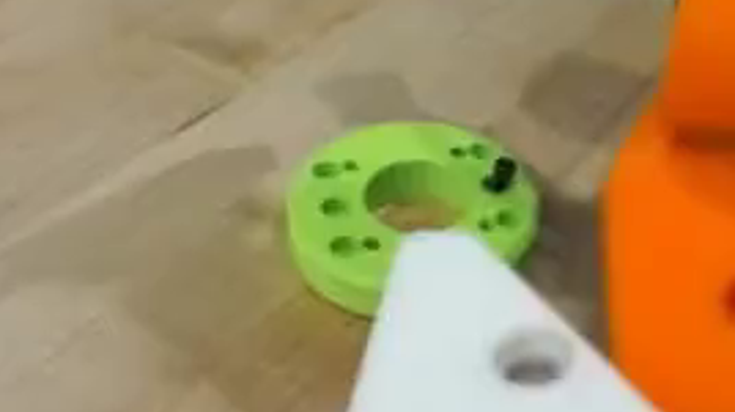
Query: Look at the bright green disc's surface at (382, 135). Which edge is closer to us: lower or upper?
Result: lower
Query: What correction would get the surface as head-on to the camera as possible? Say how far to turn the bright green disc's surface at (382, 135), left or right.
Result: turn it left by 1°
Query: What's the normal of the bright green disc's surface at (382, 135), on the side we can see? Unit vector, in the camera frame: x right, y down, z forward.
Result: x=0.00, y=-0.72, z=-0.69
